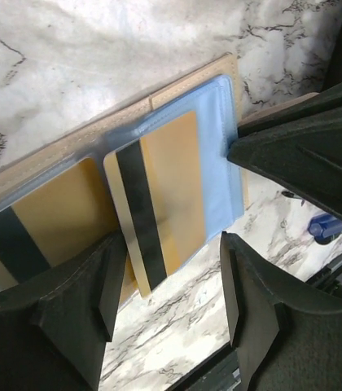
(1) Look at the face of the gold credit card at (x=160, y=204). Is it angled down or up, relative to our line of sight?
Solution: Down.
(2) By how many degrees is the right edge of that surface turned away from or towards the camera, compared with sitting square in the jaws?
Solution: Away by 46 degrees.
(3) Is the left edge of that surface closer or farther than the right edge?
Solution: Closer.
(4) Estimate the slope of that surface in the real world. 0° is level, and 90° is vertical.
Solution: 4 degrees.
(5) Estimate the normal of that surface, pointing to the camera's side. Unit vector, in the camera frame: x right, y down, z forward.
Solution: x=0.68, y=0.32, z=-0.66
